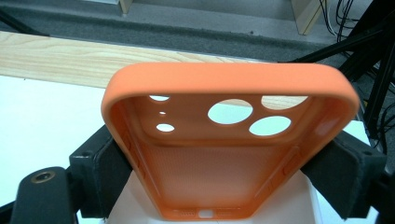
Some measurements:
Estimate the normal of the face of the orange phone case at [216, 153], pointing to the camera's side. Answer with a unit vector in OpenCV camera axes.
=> [0.00, 0.72, -0.69]
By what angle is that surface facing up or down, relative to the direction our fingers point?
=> Down by 28°
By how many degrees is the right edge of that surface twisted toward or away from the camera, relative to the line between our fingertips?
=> 0°
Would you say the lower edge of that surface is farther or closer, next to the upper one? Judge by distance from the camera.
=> Farther
